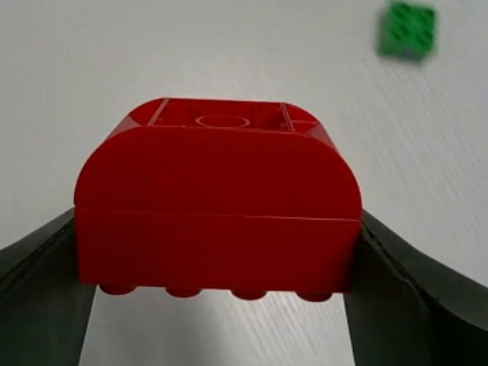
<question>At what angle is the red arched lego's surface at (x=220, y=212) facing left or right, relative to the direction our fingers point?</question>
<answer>Right by 2°</answer>
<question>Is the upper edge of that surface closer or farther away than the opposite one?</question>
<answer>Closer</answer>
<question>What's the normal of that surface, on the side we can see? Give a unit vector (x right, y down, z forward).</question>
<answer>x=0.02, y=0.32, z=-0.95</answer>
